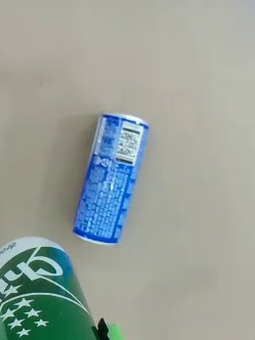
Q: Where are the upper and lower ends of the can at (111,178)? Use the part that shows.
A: (125,114) and (95,242)
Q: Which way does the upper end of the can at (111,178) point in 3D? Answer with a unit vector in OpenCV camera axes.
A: x=0.24, y=-0.97, z=-0.06
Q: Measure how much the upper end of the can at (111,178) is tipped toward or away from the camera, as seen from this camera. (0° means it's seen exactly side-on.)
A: 5 degrees toward
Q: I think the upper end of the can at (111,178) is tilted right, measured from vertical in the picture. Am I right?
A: yes
